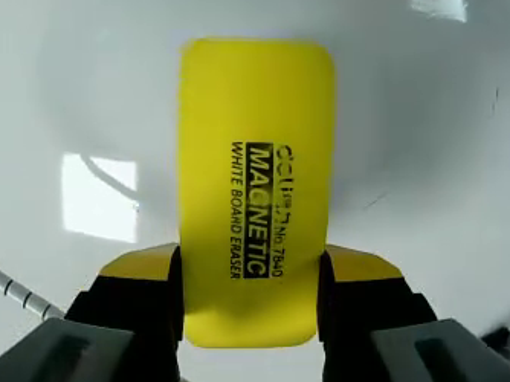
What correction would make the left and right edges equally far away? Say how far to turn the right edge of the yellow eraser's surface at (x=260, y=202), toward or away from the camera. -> turn it 6° toward the camera
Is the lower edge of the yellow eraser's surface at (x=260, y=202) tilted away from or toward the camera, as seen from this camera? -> away from the camera
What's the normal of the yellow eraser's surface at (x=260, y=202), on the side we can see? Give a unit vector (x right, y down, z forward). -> x=0.08, y=0.22, z=-0.97
